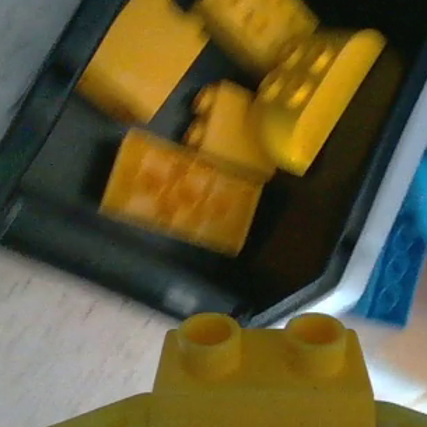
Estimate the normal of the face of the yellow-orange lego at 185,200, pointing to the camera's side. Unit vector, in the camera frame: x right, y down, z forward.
x=0.44, y=0.04, z=-0.90
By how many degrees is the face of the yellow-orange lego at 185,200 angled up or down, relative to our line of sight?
1° down.
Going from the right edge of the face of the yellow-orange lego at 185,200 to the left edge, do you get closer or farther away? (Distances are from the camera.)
Closer.
